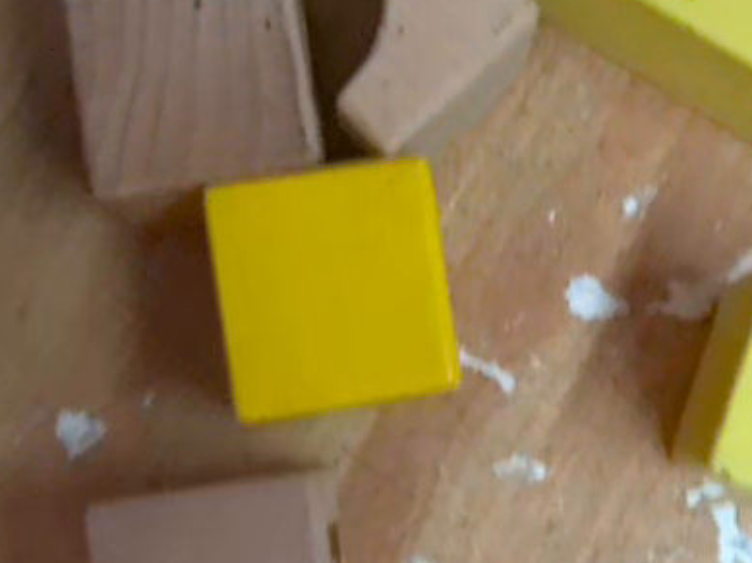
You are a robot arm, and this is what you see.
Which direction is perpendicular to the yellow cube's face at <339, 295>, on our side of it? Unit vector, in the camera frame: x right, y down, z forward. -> (-0.03, -0.10, -0.99)
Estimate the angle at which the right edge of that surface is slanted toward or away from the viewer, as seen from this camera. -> Toward by 3°
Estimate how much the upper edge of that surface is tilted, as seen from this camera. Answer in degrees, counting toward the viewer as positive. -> -5
